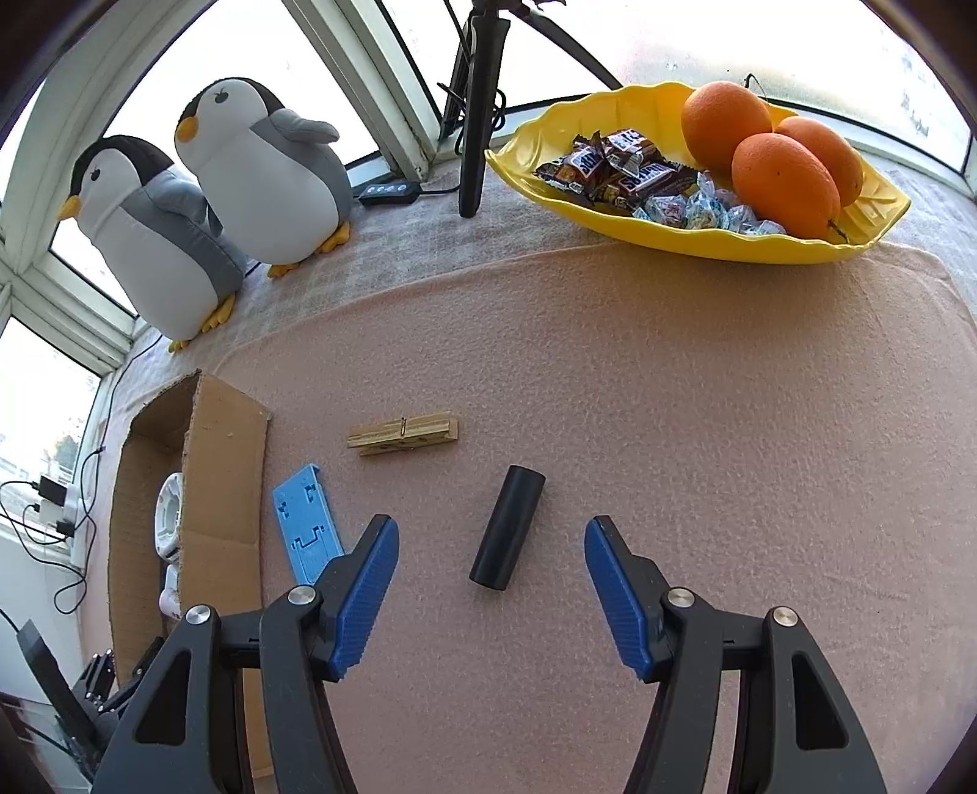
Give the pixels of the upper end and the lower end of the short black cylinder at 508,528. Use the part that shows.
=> 528,468 and 487,587
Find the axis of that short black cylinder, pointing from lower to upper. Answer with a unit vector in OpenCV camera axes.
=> (0.33, -0.90, 0.30)
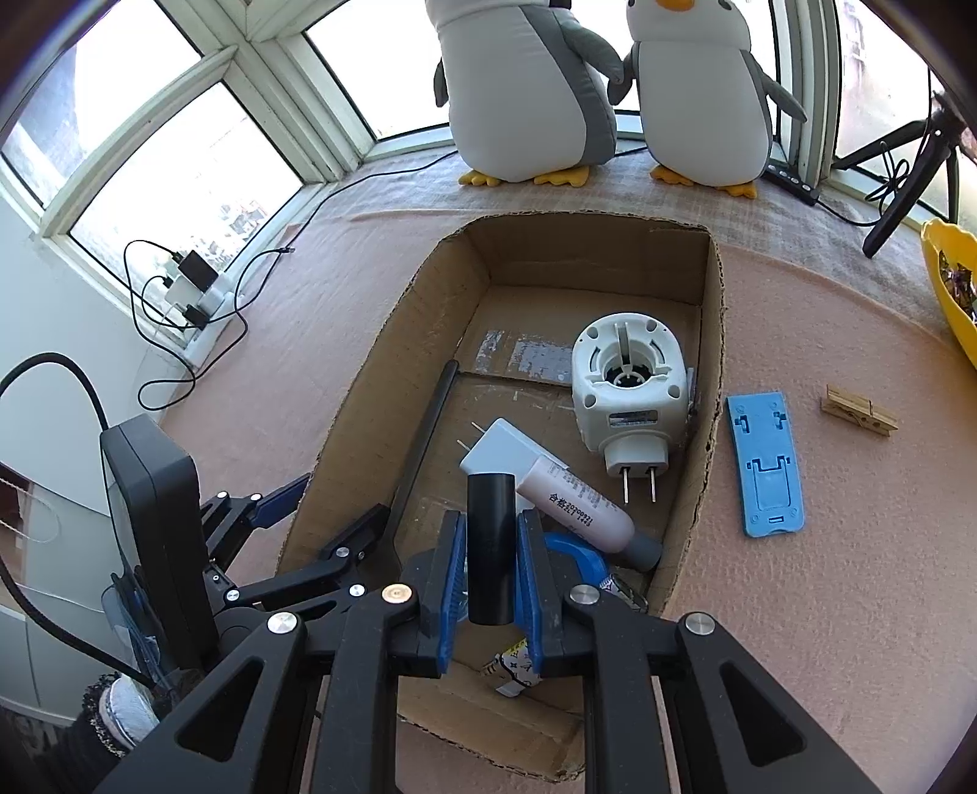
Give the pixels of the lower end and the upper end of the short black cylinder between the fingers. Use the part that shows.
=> 490,625 and 491,473
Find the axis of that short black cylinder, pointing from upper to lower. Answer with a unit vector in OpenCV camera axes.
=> (-0.01, 0.98, -0.22)
